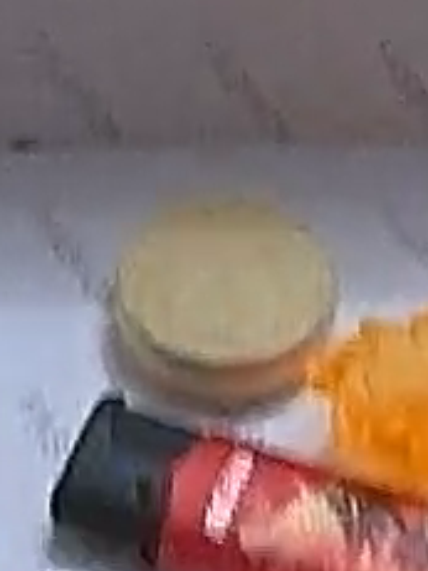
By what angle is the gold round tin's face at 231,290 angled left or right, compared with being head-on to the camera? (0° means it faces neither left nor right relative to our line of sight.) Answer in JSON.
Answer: {"direction": "left", "degrees": 5}
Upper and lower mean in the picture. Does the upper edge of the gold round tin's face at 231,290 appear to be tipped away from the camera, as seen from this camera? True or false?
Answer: True
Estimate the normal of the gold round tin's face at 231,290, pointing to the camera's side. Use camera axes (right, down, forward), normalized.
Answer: (-0.07, -0.63, -0.78)
